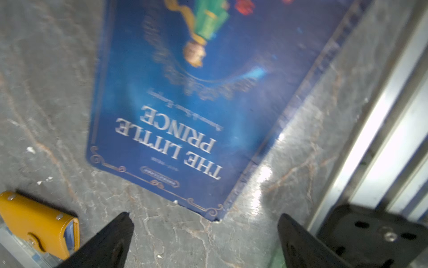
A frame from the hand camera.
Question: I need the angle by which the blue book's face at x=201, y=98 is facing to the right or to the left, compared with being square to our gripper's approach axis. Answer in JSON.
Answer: {"direction": "left", "degrees": 7}

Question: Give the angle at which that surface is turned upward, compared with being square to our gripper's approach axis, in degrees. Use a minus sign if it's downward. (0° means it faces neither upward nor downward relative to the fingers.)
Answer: 7

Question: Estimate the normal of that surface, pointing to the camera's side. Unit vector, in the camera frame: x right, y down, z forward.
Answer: [-0.06, 0.34, -0.94]

